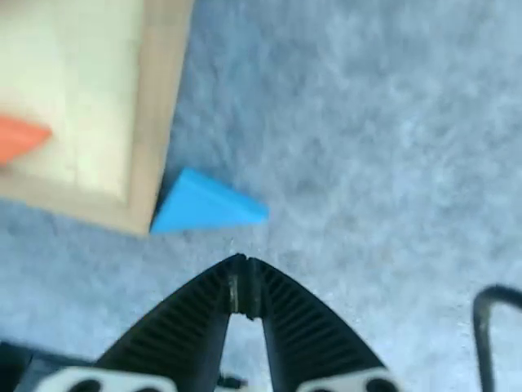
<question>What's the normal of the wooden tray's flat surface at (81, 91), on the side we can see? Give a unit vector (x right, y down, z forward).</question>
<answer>[-0.15, 0.66, -0.74]</answer>
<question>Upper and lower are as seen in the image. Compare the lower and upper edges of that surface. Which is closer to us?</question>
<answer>Upper.</answer>
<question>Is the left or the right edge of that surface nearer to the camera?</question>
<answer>Right.</answer>
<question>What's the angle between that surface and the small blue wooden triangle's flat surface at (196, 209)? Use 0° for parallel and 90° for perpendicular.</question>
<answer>2 degrees.</answer>
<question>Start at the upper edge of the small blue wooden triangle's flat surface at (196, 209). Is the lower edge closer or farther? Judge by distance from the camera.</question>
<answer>Farther.</answer>
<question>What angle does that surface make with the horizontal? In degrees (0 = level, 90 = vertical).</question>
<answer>2 degrees.</answer>
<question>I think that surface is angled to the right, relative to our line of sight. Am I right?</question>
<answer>No.</answer>
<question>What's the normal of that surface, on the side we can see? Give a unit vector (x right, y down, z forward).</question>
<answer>[-0.15, 0.69, -0.71]</answer>
